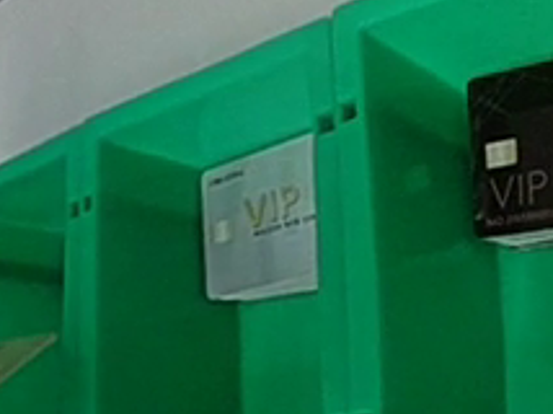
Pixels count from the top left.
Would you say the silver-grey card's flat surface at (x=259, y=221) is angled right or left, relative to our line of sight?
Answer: left
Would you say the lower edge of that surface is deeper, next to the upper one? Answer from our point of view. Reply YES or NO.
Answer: NO
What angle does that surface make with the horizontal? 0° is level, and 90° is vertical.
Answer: 2°
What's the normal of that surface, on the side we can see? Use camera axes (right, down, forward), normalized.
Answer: (-0.66, -0.16, -0.74)
